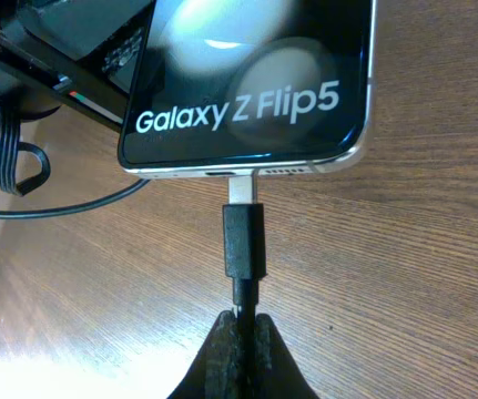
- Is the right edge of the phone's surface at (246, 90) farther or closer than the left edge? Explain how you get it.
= Normal (right, down, forward): x=-0.49, y=-0.21, z=-0.85
Result: Closer.
